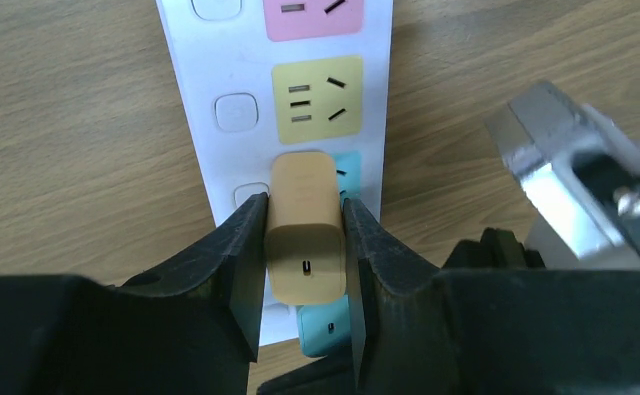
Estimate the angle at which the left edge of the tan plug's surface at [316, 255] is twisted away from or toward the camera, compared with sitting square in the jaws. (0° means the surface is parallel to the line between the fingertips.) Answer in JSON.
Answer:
{"direction": "toward", "degrees": 4}
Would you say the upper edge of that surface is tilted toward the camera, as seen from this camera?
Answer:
Yes.
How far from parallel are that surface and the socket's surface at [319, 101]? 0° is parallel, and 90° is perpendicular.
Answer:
11°.
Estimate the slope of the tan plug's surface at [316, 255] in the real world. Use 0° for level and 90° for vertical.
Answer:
12°.
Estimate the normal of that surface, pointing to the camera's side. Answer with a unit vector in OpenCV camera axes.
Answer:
[0.06, 0.53, -0.84]
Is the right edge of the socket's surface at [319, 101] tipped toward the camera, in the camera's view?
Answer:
No.
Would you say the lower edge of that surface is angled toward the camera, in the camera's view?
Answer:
No.
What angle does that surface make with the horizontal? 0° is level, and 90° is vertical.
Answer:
4°.
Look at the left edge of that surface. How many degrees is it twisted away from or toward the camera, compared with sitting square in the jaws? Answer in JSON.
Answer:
{"direction": "toward", "degrees": 9}
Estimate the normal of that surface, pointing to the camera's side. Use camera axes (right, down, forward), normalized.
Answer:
[0.16, 0.65, -0.74]
